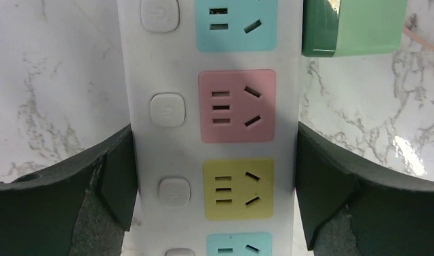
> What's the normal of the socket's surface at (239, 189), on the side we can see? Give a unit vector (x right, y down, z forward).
[-0.01, 0.31, -0.95]
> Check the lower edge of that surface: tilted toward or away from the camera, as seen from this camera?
Away.
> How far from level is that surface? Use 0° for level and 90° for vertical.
13°.
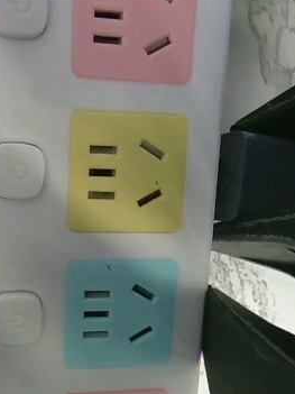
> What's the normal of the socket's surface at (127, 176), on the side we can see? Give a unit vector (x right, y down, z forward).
[0.31, 0.09, -0.95]
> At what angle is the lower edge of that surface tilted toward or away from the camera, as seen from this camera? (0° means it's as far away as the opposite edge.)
3° away.
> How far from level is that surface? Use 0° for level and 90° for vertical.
6°.
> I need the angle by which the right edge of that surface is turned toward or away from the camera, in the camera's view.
16° away.
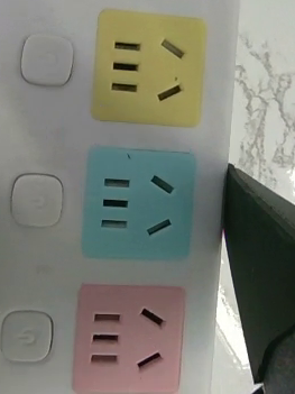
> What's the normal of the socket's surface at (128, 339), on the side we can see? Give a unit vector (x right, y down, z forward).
[0.21, 0.17, -0.96]
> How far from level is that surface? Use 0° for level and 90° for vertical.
17°.
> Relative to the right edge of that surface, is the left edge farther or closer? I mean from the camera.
Closer.
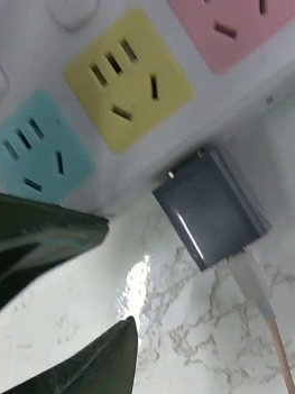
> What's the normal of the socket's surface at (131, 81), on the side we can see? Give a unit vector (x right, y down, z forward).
[-0.32, 0.01, -0.95]
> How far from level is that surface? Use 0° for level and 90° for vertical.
1°.
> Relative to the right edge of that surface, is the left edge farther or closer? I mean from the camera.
Farther.
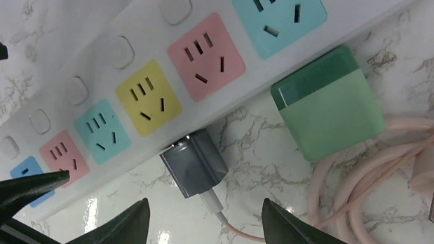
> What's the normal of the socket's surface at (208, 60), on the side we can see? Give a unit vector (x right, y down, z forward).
[-0.29, 0.13, -0.95]
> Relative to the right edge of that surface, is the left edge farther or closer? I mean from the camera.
Farther.
